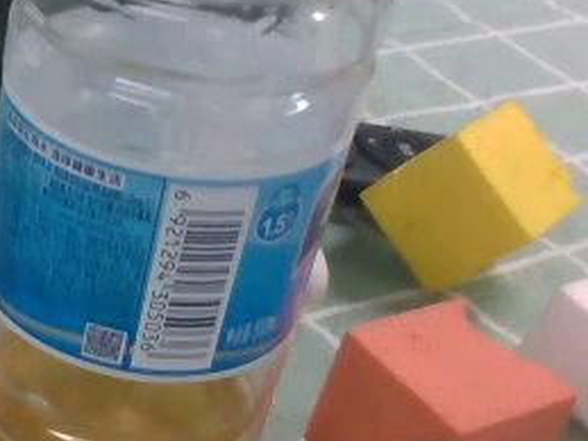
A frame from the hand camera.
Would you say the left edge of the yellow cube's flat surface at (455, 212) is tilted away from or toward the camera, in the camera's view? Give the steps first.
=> Normal (right, down, forward): [-0.61, 0.14, -0.78]
Result: Away from the camera
